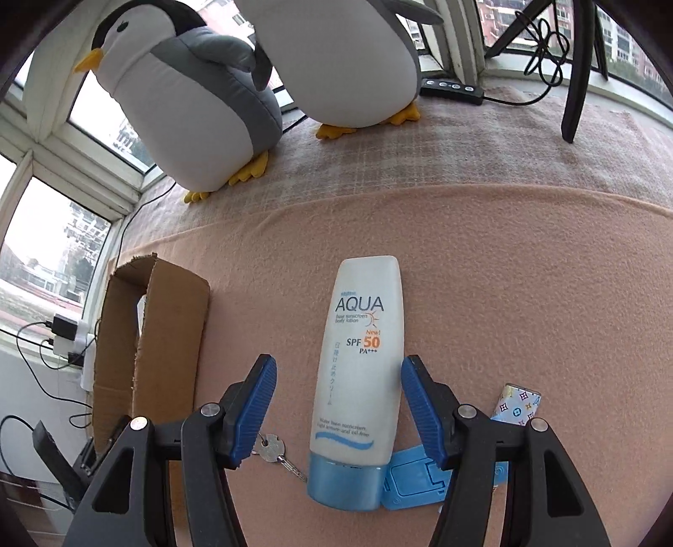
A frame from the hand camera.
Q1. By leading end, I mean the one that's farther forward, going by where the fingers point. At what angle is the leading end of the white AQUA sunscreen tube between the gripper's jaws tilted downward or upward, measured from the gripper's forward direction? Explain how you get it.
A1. Ends: upper <369, 254>; lower <344, 509>
Axis, lower to upper (right, down, forward): x=0.11, y=-0.90, z=0.41
Fingers: x=0.00, y=-0.18, z=0.98
Result: up by 55 degrees

